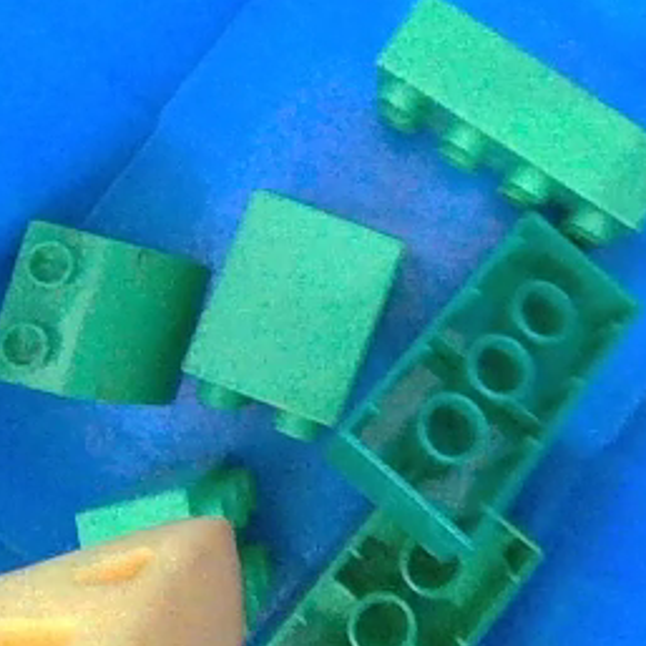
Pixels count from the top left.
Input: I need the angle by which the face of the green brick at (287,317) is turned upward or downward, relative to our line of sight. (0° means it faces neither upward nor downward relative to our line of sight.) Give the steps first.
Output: Normal (right, down, forward): [-0.10, -0.02, -0.99]
Result: 2° upward
